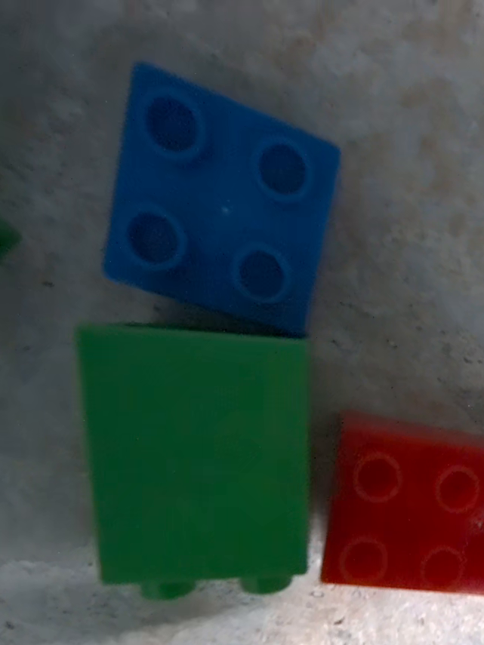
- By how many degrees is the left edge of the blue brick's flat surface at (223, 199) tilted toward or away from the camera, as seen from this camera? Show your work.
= Normal (right, down, forward): x=-0.11, y=0.02, z=-0.99
Result: away from the camera by 7 deg
